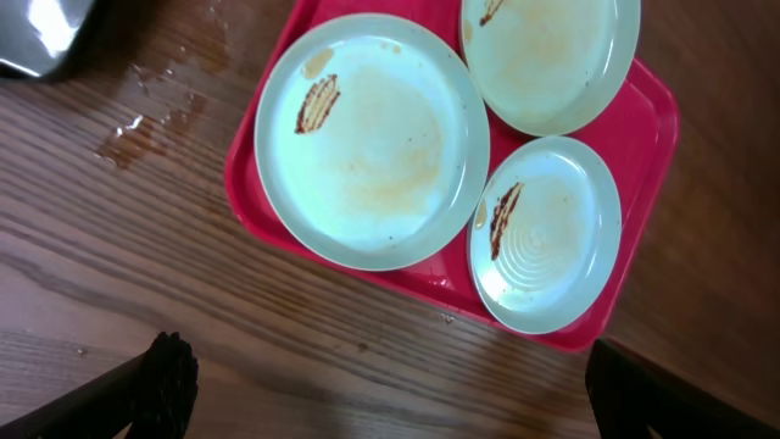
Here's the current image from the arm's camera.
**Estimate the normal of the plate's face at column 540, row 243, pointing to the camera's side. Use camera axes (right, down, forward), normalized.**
(0.39, 0.12, -0.91)

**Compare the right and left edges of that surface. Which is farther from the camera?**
the right edge

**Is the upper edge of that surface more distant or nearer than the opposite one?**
nearer

